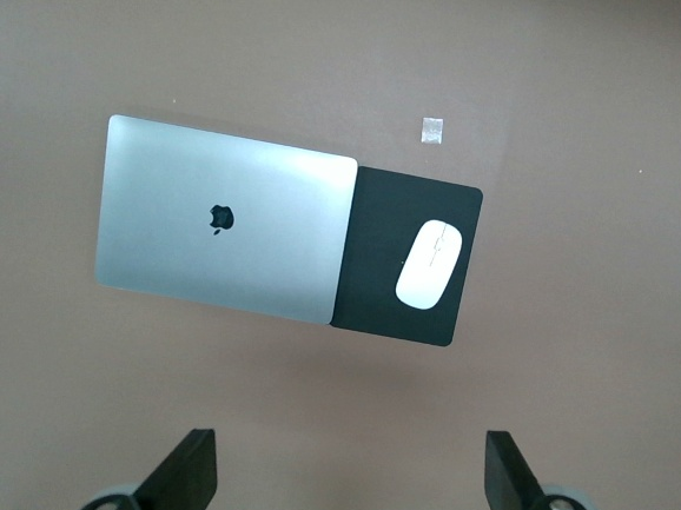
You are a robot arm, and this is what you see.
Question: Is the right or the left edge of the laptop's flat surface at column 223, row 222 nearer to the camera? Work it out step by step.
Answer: Normal (right, down, forward): (-0.07, 0.15, -0.99)
Result: the right edge

